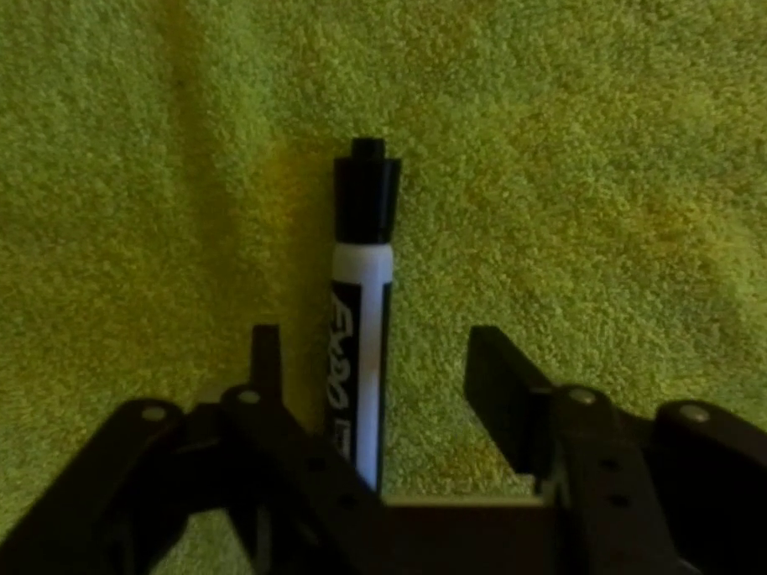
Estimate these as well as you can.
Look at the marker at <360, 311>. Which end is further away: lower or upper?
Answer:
The lower end
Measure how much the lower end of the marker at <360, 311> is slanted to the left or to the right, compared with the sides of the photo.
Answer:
To the left by 2 deg
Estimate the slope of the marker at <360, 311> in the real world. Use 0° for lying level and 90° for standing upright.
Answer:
1 deg
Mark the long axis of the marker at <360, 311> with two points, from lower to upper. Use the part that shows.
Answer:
<355, 488> and <365, 138>
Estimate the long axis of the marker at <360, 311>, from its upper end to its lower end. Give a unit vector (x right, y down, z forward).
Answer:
x=-0.04, y=0.98, z=0.19
